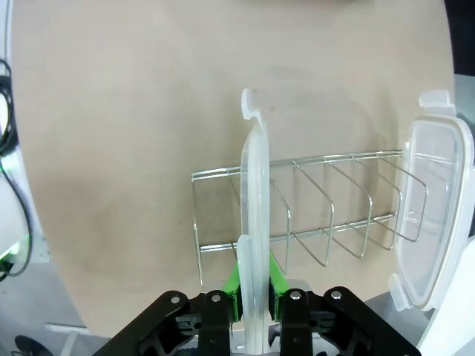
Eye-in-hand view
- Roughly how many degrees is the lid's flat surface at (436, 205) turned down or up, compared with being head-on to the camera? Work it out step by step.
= Normal (right, down, forward): x=-0.98, y=0.01, z=0.21
Result: 2° down
